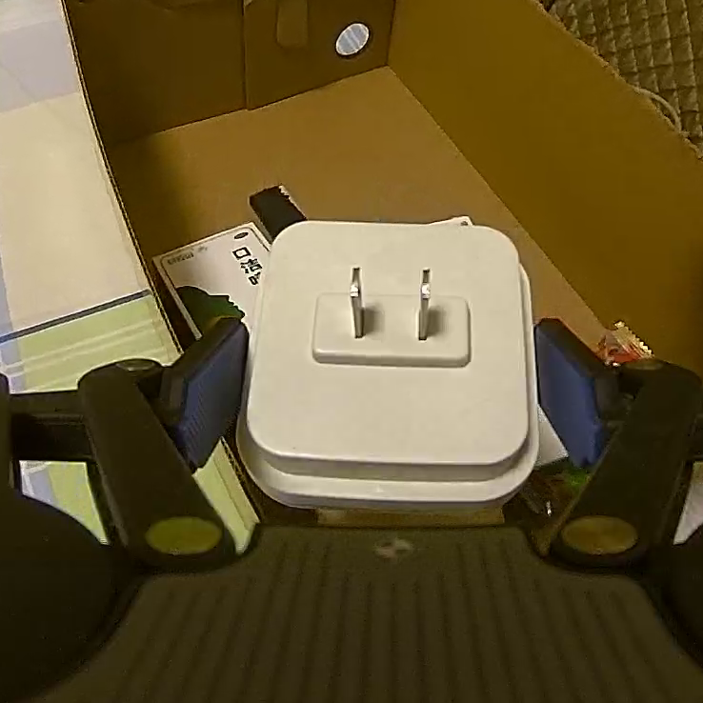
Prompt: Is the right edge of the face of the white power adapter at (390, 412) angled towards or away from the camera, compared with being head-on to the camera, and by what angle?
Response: Towards by 1°.

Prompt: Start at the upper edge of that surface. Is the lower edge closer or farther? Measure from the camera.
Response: Closer.

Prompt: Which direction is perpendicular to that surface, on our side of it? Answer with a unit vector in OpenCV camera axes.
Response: [-0.06, -0.51, -0.86]

